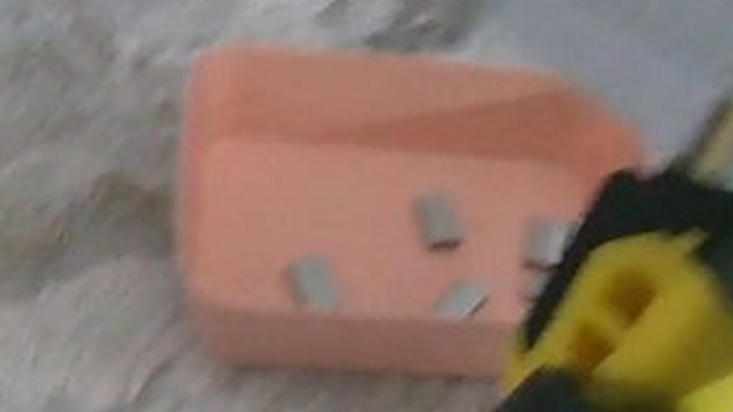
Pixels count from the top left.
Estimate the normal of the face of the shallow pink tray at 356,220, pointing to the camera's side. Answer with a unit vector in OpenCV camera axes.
x=0.17, y=-0.68, z=-0.72

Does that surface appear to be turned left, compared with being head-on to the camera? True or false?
false

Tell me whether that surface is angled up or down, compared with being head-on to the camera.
up

